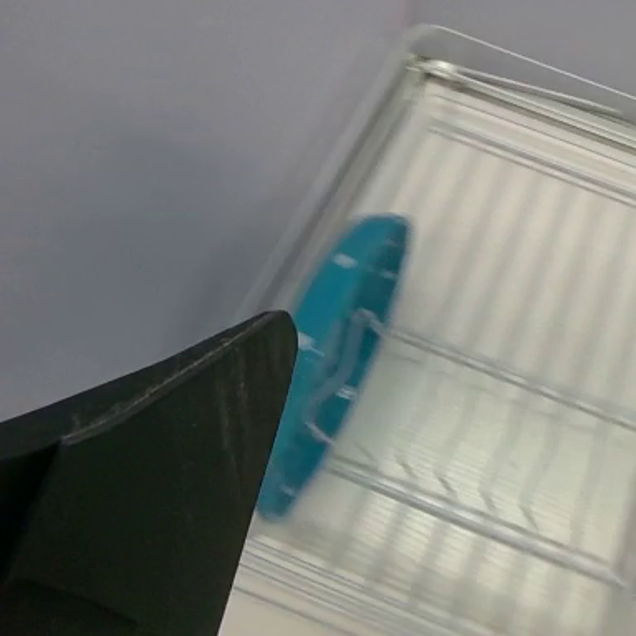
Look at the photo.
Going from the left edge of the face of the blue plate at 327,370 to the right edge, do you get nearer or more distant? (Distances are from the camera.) more distant
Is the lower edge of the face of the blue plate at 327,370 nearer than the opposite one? no
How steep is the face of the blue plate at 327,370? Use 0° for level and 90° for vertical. 90 degrees
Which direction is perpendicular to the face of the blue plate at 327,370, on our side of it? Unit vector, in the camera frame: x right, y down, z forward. x=0.88, y=0.39, z=-0.28
